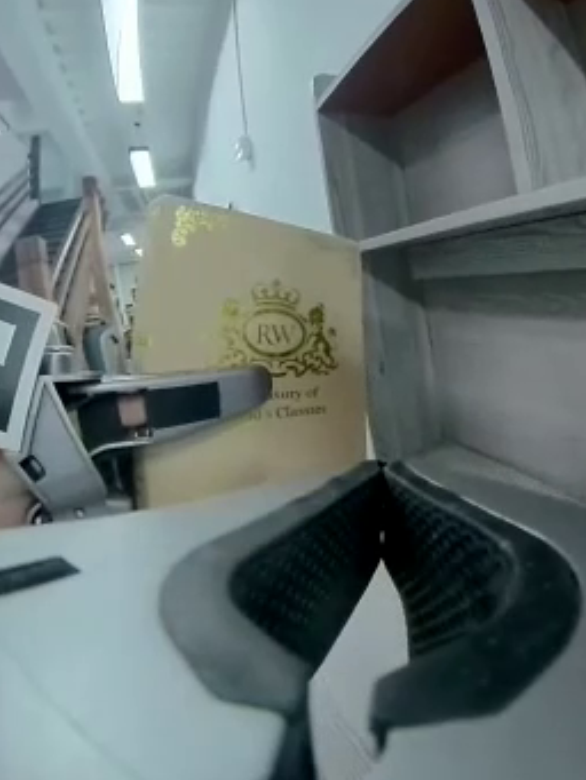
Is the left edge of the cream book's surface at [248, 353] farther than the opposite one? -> No
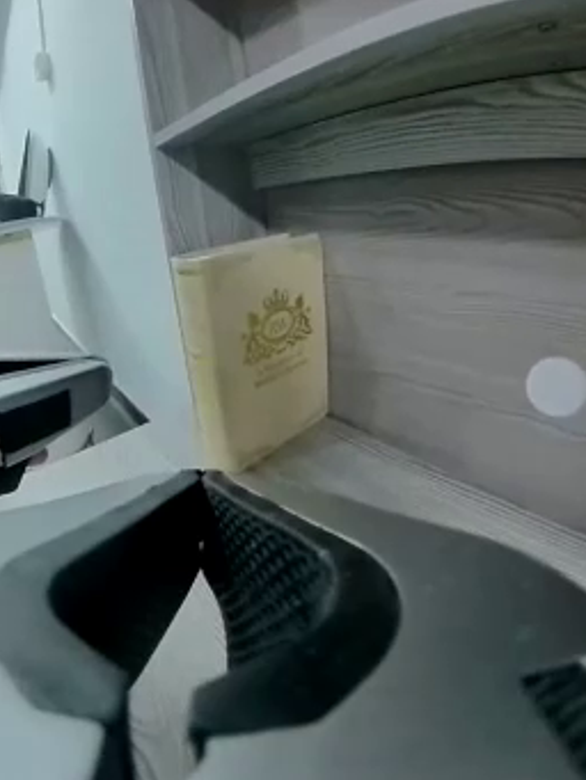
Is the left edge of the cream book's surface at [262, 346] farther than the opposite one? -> No
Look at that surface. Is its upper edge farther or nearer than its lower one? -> Nearer
